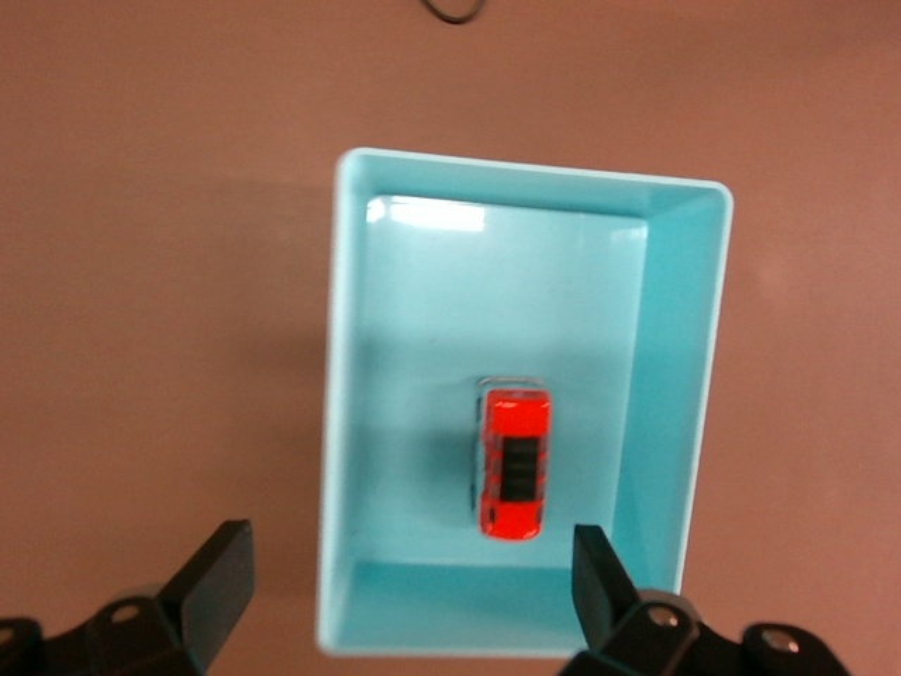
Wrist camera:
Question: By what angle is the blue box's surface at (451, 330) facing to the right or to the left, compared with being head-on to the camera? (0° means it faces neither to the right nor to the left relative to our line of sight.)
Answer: 5° to the right

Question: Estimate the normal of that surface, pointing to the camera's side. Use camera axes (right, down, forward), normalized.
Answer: [0.09, 0.11, -0.99]

